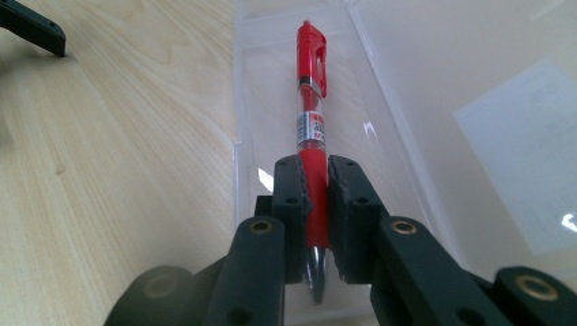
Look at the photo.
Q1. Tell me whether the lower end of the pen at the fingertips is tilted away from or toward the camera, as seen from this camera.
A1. toward

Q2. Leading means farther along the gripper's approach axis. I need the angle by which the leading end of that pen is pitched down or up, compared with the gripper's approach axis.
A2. up by 47°

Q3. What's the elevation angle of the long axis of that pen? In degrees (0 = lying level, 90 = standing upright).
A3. 8°

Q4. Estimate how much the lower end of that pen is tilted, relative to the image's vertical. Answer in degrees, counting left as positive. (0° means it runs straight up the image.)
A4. -3

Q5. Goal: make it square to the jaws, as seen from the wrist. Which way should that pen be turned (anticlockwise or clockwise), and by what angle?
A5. turn it clockwise by 1°

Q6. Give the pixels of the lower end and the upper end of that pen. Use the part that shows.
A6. (320, 303) and (307, 20)

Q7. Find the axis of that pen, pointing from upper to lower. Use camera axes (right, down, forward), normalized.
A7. (0.01, 0.90, -0.43)

